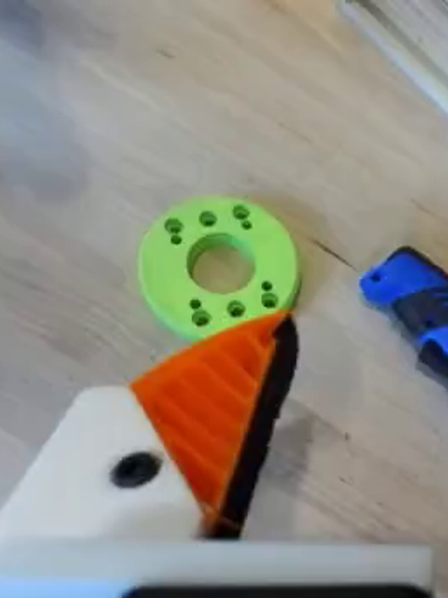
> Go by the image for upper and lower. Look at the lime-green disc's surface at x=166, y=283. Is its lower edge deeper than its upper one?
No
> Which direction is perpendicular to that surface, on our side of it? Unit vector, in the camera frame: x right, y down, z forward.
[-0.02, -0.34, -0.94]
